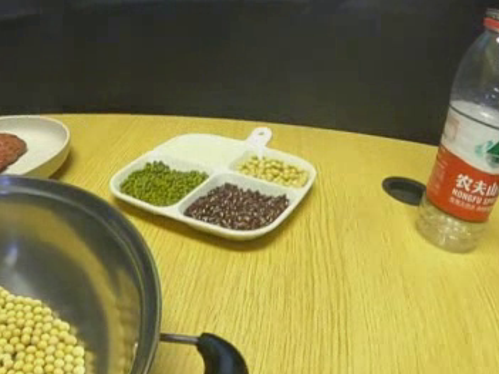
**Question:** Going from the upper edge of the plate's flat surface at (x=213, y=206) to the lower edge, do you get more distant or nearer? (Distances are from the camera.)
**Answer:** Nearer

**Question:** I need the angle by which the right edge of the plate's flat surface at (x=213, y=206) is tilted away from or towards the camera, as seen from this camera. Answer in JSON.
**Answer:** {"direction": "away", "degrees": 2}

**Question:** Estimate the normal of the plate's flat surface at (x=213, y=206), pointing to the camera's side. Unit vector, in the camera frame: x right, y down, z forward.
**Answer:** (0.06, -0.85, -0.53)

